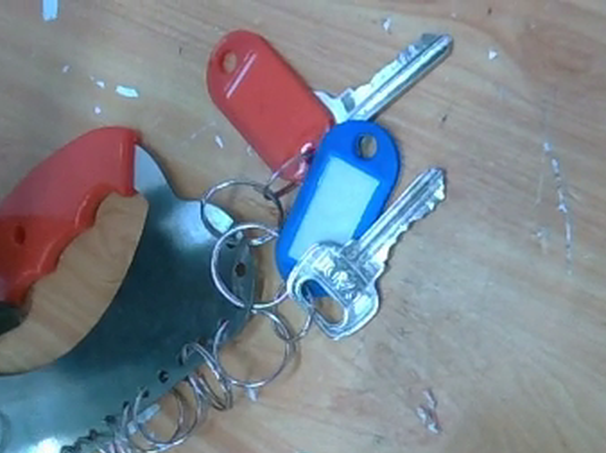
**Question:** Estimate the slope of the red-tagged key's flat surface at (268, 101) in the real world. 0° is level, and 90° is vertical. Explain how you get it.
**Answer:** Normal (right, down, forward): (-0.54, -0.06, -0.84)
Up: (-0.53, -0.04, -0.85)
Result: 1°

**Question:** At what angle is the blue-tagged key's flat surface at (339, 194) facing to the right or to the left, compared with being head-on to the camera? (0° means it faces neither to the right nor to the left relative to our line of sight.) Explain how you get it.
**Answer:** Normal (right, down, forward): (-0.40, 0.02, -0.91)
Result: 21° left

